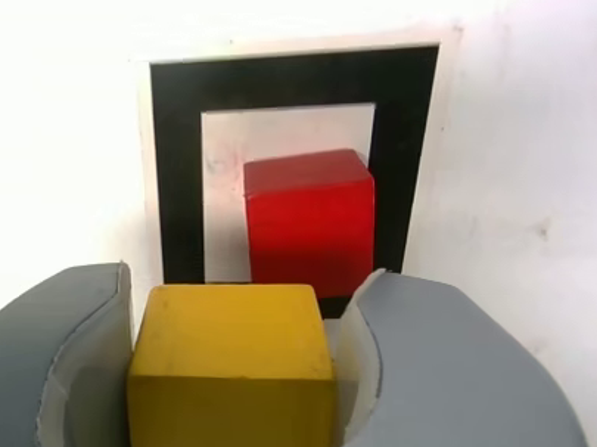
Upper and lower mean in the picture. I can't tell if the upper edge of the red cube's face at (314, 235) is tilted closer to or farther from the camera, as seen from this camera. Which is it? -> closer to the camera
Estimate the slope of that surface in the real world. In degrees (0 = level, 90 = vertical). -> 2 deg
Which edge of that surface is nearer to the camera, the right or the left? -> the left edge
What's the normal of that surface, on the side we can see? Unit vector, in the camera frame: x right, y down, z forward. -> x=0.12, y=0.34, z=-0.93
